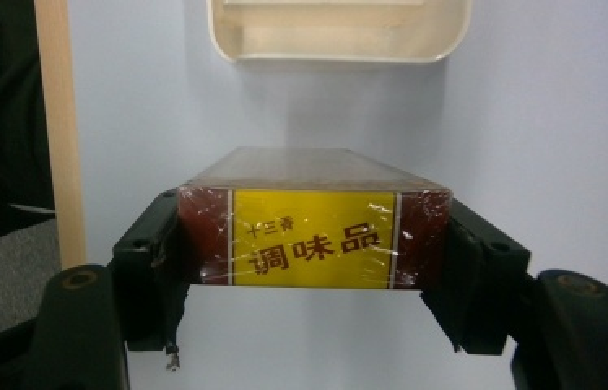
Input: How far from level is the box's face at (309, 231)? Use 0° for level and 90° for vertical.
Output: 4 degrees
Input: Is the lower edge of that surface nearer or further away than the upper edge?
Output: Further away
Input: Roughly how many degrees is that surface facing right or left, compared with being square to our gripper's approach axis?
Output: 2 degrees left
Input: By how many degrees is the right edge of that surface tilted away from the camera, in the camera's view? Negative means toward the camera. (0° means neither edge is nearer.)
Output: 5
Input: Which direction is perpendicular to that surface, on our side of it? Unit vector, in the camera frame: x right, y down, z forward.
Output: [0.07, 0.24, -0.97]
